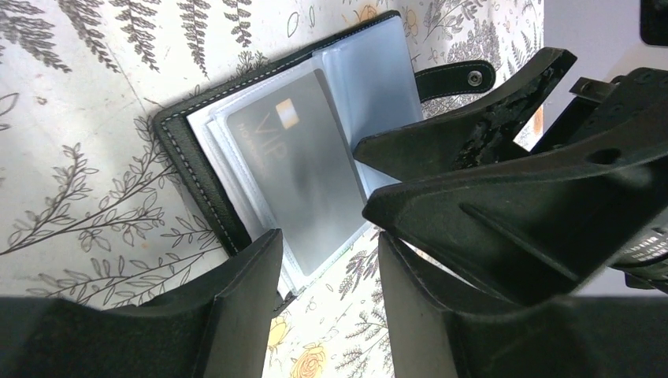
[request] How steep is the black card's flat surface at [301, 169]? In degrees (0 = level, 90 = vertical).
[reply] 1 degree
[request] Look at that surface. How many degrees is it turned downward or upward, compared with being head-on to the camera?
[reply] down by 5 degrees
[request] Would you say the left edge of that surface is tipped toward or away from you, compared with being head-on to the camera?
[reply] toward
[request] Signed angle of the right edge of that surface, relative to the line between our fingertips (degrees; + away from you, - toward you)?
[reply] 44
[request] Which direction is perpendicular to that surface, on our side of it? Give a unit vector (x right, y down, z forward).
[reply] [0.69, 0.11, -0.71]
